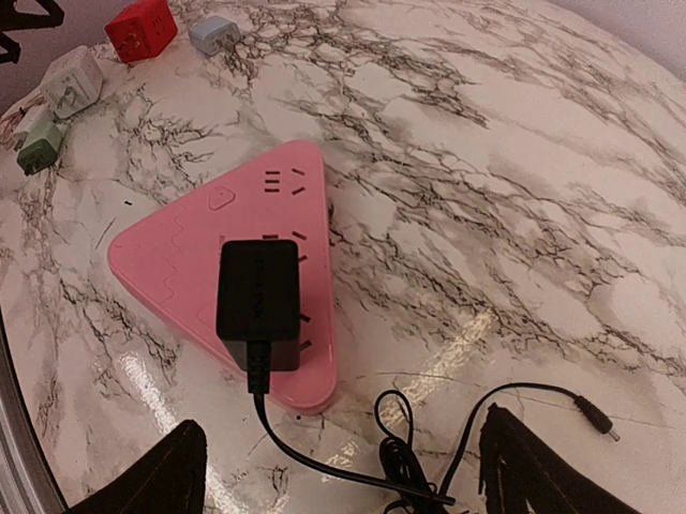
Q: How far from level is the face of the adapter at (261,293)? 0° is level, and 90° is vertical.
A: 10°.
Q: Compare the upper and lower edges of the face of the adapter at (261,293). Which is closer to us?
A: Lower.
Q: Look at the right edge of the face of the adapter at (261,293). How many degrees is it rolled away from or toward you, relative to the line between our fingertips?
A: 4° away.
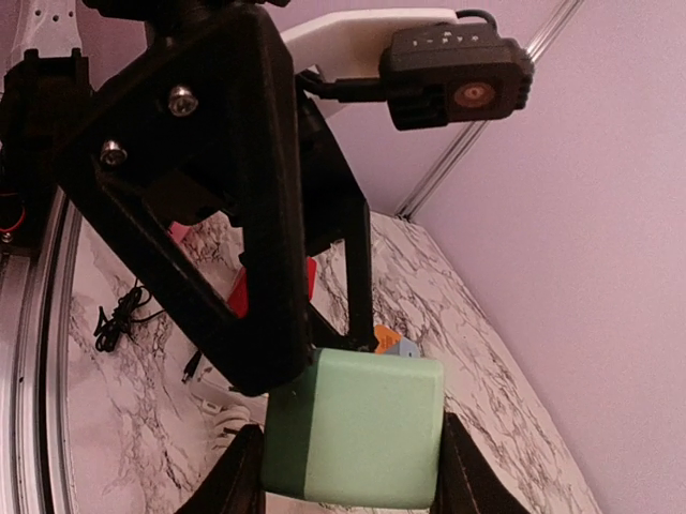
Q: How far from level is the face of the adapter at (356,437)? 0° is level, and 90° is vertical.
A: 47°.
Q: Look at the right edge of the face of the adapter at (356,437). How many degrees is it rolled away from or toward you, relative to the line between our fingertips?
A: 5° toward.
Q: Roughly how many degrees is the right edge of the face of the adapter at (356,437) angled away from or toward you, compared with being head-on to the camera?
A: 1° toward.
